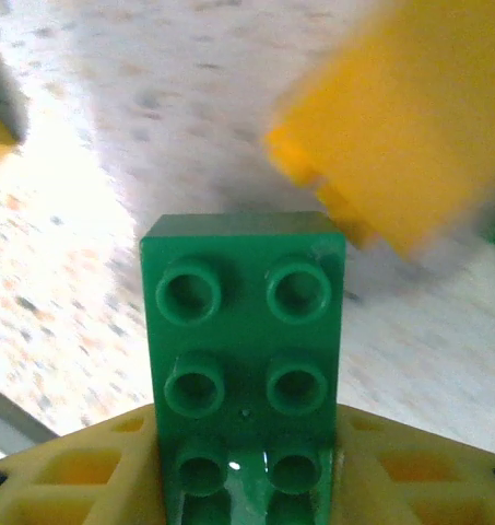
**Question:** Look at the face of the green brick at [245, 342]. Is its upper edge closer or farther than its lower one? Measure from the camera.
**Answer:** closer

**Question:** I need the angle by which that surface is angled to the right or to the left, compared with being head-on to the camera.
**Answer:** 0°

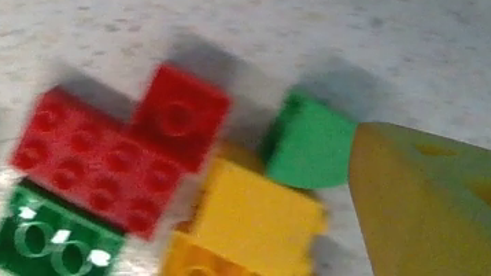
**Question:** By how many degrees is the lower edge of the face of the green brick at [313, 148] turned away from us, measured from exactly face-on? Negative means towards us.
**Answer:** 15

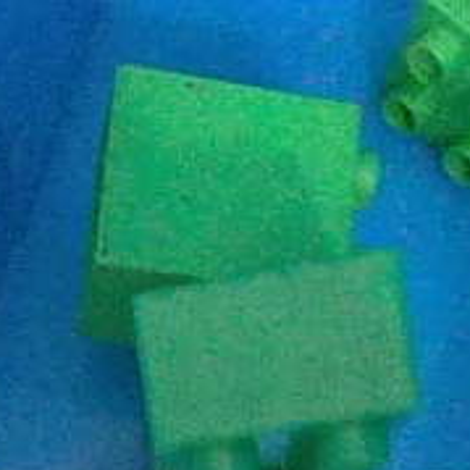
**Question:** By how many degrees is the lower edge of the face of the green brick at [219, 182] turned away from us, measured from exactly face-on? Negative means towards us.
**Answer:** -27

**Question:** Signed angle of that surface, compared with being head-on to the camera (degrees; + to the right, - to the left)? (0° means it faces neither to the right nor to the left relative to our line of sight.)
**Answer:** 8

